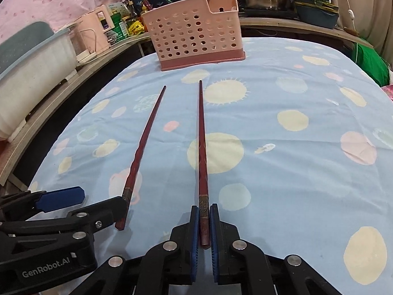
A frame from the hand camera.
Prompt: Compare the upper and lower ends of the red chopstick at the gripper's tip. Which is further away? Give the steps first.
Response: Ends: upper [200, 80]; lower [205, 249]
Axis, lower to upper (right, down, forward): x=0.00, y=-0.71, z=0.71
Result: the upper end

